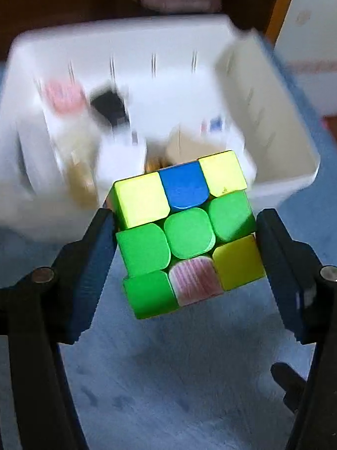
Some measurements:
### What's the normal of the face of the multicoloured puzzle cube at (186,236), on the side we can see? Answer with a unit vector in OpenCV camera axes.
(0.09, -0.07, -0.99)

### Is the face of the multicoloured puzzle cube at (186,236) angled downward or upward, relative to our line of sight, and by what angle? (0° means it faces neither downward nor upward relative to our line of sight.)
2° up.

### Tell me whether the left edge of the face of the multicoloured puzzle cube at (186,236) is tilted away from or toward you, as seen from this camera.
Toward.

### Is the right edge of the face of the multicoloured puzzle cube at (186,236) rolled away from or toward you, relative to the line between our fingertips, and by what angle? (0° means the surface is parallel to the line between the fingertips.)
8° away.

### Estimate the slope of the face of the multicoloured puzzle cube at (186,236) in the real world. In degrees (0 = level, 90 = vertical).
14°.

